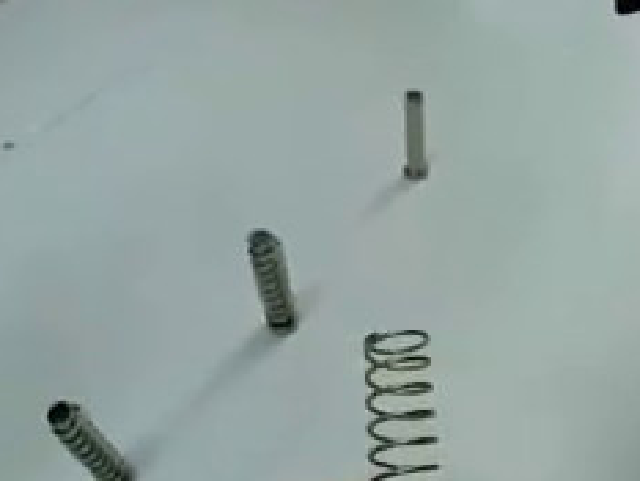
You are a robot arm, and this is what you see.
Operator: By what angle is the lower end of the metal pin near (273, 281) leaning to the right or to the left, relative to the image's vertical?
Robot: Right by 14°
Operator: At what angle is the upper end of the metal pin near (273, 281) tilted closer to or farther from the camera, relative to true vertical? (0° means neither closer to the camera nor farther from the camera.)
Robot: Farther by 1°
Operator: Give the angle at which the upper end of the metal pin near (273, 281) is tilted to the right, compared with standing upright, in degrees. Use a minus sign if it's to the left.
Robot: 2
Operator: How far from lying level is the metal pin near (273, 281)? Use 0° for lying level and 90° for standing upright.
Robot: 88°
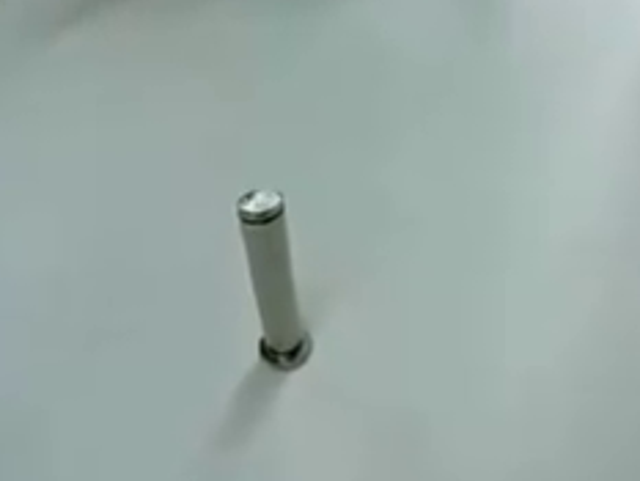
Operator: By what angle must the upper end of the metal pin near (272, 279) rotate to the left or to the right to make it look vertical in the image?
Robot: Turn it right by 9°
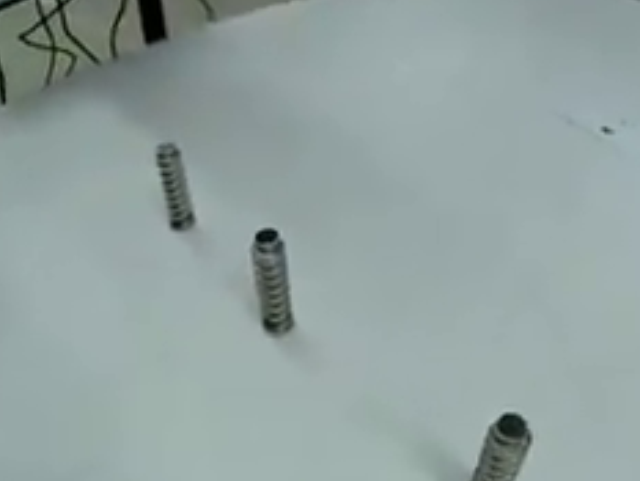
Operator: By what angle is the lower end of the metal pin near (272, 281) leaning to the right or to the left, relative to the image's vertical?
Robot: Right by 8°
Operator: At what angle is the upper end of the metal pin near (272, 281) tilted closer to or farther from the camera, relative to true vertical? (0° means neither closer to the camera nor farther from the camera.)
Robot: Closer by 1°
